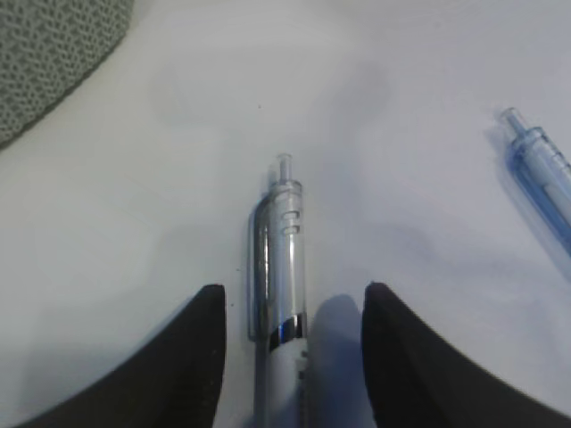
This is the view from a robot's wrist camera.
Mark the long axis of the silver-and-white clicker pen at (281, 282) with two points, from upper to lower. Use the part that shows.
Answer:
(276, 154) and (285, 427)
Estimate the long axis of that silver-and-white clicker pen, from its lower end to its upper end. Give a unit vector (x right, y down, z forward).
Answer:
[-0.04, -0.89, 0.45]
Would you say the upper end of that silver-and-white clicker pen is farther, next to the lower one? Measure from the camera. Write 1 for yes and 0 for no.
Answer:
1
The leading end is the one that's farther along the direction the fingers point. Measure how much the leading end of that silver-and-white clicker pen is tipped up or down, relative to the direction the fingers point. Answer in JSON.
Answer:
{"direction": "up", "degrees": 40}
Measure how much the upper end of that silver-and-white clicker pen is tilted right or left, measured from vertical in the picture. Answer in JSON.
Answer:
{"direction": "left", "degrees": 2}
